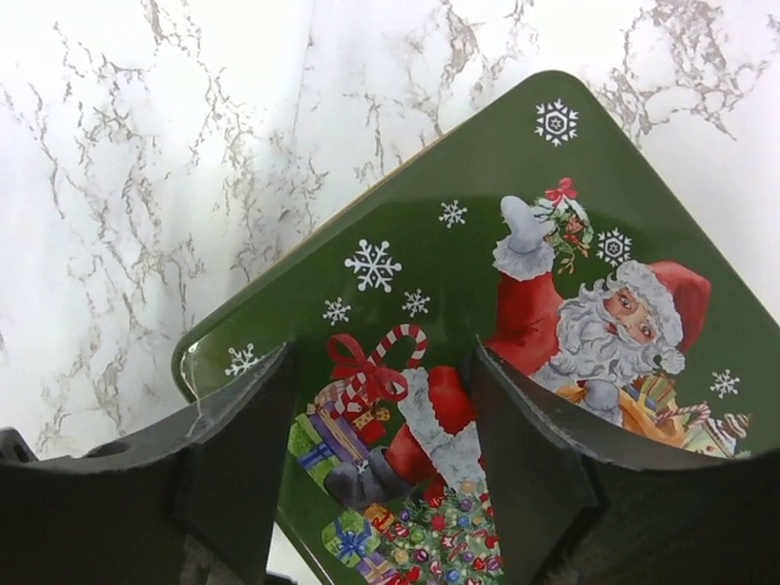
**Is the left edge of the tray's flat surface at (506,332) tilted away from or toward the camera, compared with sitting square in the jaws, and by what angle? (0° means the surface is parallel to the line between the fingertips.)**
2 deg away

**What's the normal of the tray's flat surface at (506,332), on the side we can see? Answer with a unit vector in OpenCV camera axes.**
x=-0.03, y=-0.02, z=-1.00

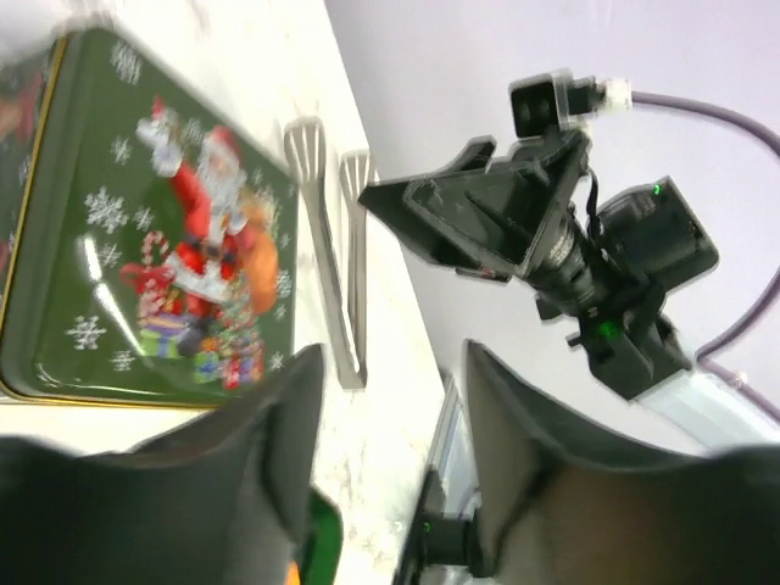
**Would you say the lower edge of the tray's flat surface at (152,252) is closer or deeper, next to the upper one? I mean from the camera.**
Closer

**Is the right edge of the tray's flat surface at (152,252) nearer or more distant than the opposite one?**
More distant

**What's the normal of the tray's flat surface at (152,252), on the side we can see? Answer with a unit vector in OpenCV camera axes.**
x=0.91, y=-0.12, z=-0.39

